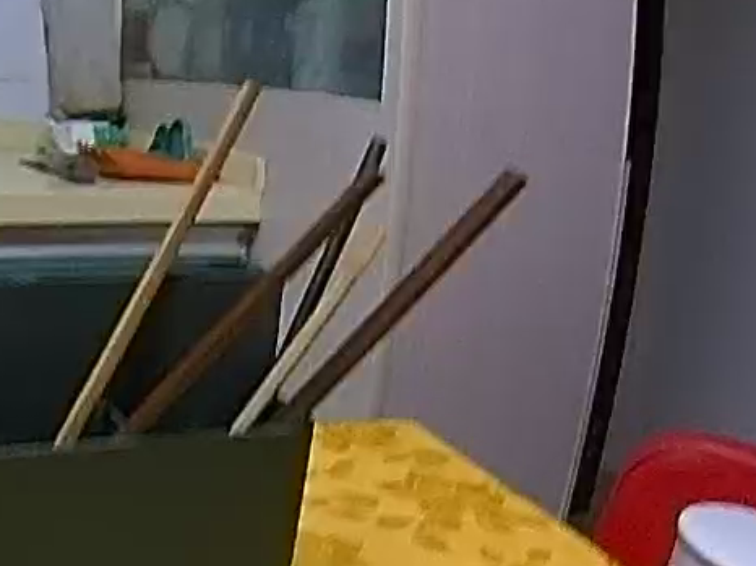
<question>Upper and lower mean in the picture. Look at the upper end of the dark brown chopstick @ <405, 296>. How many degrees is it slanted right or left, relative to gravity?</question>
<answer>36 deg right</answer>
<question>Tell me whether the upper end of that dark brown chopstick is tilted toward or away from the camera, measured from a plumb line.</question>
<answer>away from the camera</answer>
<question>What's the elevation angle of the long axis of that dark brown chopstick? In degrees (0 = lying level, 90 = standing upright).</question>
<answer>53 deg</answer>
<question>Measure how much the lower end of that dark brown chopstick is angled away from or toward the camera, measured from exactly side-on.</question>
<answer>1 deg away from the camera</answer>
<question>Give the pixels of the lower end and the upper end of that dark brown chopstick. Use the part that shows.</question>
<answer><287, 420> and <519, 171></answer>
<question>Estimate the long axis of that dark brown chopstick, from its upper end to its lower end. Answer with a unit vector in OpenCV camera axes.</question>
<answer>(-0.69, 0.73, 0.02)</answer>
